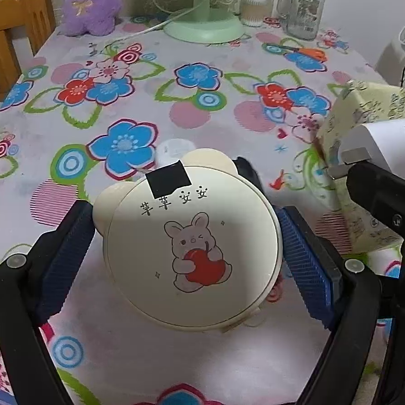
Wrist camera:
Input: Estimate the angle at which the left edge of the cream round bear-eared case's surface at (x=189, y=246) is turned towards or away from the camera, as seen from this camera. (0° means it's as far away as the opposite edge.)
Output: 1° towards
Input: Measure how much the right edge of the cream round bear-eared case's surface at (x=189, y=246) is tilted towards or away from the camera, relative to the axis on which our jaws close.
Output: 1° towards
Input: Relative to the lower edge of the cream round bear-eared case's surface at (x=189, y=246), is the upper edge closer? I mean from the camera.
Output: no
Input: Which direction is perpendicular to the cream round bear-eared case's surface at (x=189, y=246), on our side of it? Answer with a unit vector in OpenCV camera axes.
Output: [0.06, -0.39, -0.92]
